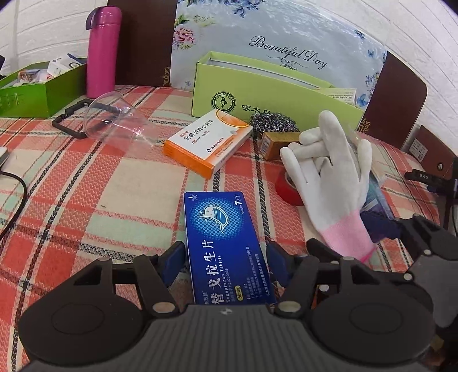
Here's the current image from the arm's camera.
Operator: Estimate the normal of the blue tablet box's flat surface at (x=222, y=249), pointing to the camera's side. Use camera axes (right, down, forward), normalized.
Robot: [0.13, -0.72, -0.69]
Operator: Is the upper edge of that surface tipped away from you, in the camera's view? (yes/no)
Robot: Yes
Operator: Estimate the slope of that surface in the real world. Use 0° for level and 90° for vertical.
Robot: 4°
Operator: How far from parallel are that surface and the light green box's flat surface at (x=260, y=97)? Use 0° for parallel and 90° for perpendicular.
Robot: 90°
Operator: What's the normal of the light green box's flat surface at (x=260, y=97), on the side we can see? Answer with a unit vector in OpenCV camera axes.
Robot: [-0.04, 0.69, -0.72]
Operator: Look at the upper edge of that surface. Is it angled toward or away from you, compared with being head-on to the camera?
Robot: Toward
